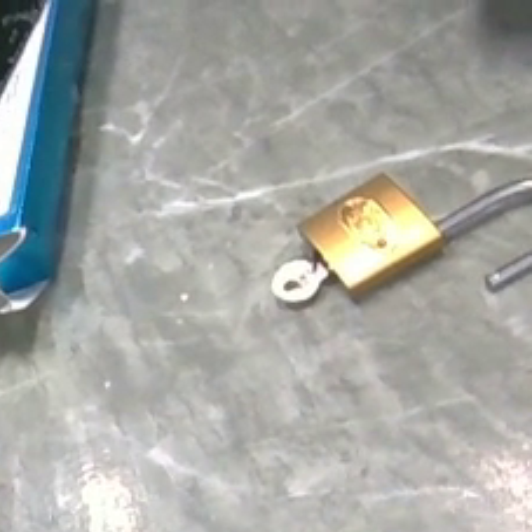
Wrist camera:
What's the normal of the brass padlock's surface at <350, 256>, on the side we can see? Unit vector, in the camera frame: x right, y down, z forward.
x=-0.20, y=-0.50, z=-0.84
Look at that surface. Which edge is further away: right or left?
Left
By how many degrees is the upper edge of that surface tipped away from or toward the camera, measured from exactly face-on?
Away by 31°
